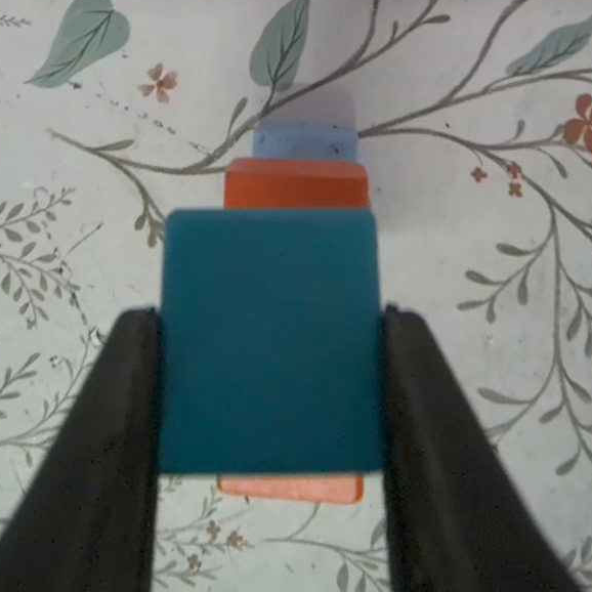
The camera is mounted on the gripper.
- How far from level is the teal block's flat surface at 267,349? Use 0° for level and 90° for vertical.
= 8°
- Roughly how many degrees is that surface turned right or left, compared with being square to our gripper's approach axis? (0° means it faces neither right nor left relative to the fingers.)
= 2° left
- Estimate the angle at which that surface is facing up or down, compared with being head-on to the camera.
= 17° down
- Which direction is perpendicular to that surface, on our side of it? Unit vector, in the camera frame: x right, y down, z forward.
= (0.01, 0.23, -0.97)
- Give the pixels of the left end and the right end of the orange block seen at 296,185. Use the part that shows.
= 225,184 and 368,187
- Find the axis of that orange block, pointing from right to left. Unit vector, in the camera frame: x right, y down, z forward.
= (-1.00, -0.02, 0.02)
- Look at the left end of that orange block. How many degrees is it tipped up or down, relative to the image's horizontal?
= 1° up
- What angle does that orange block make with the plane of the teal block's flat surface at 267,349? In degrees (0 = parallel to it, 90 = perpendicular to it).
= 2°
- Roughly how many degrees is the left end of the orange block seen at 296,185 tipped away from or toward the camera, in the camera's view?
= 1° away from the camera
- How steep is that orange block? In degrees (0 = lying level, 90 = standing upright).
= 1°
